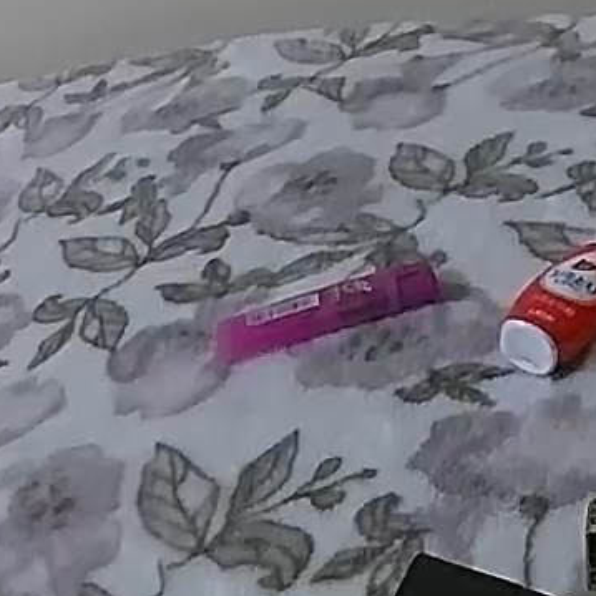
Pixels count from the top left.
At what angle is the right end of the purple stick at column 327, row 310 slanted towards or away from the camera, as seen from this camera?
0°

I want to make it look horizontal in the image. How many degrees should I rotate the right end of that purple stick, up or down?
turn it 18° down

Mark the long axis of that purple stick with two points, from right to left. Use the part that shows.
column 441, row 276 and column 215, row 348

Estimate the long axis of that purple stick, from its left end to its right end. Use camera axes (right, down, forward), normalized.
(0.95, -0.31, -0.03)

